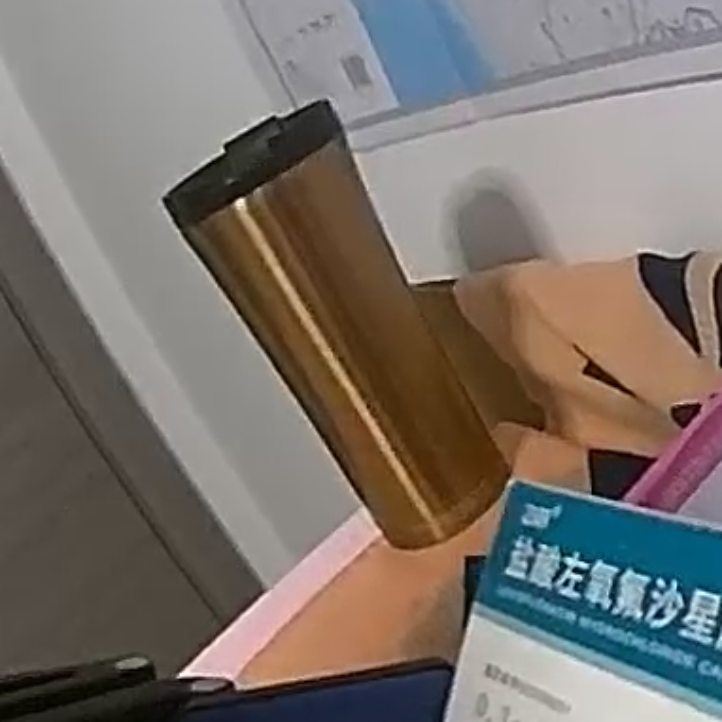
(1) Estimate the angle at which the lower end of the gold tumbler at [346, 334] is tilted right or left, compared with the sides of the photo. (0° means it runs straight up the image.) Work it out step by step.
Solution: Ends: lower [462, 530]; upper [239, 136]
Result: Right by 29°.
